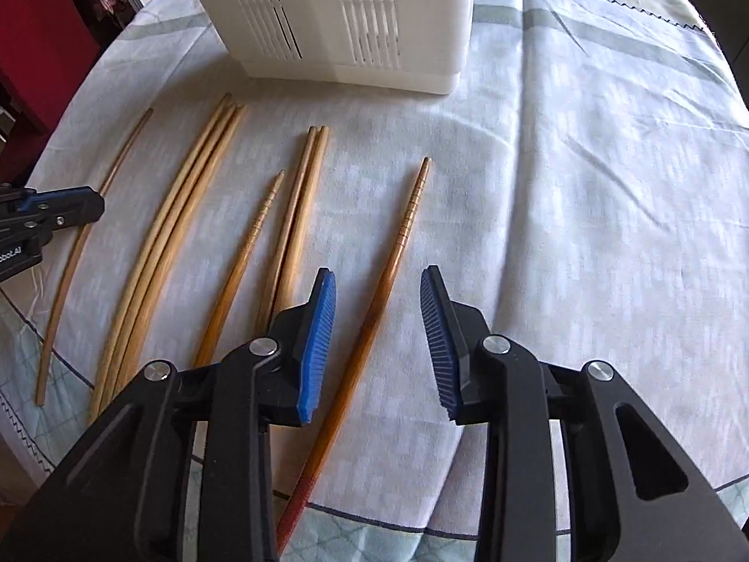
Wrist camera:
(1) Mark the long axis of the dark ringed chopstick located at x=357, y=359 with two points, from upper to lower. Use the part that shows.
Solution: x=429, y=157 and x=276, y=549
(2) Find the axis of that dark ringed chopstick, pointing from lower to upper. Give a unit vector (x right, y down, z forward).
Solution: (0.34, -0.93, 0.14)
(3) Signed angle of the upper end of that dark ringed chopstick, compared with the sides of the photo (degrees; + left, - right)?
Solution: -21
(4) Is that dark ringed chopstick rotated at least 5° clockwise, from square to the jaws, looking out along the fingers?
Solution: yes
